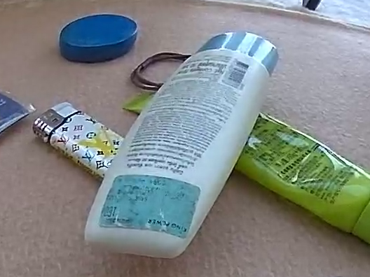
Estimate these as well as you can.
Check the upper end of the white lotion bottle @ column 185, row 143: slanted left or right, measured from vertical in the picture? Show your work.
Ends: upper column 254, row 33; lower column 129, row 261
Result: Right.
